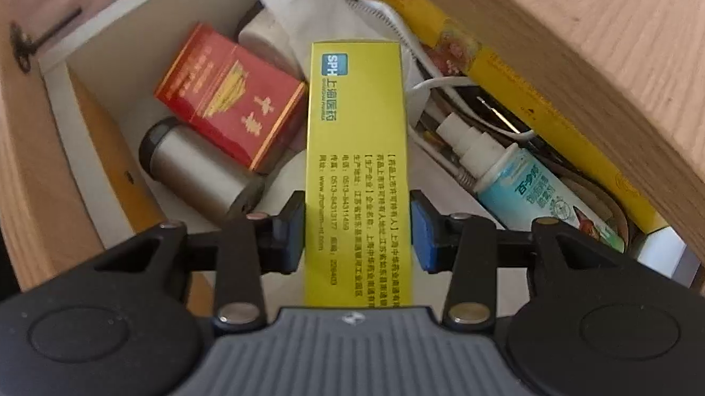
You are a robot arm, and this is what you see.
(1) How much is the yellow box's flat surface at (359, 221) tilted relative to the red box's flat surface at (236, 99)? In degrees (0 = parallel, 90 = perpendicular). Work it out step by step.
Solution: Normal (right, down, forward): [-0.03, -0.19, -0.98]
Other normal: [-0.18, 0.01, -0.98]
Result: 14 degrees
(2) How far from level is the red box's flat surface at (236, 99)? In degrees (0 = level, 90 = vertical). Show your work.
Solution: Normal (right, down, forward): [-0.18, 0.01, -0.98]
Up: [0.03, -0.28, -0.96]
Result: 20 degrees
